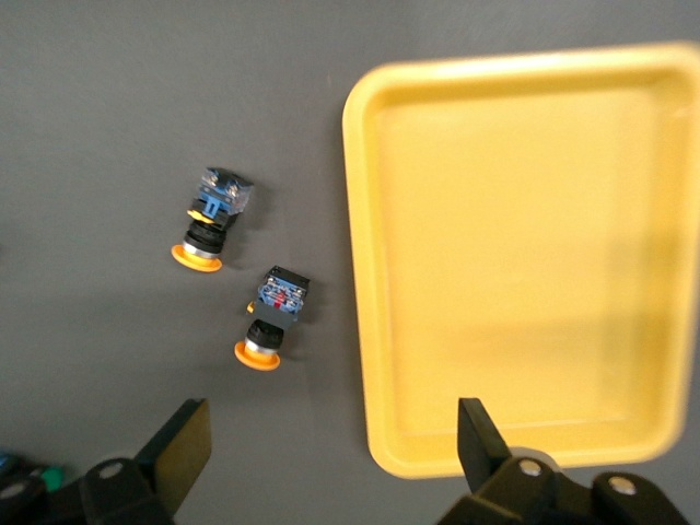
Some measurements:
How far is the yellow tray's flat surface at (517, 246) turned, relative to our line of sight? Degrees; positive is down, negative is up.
13

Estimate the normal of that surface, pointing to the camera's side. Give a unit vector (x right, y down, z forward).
(-0.01, 0.24, -0.97)

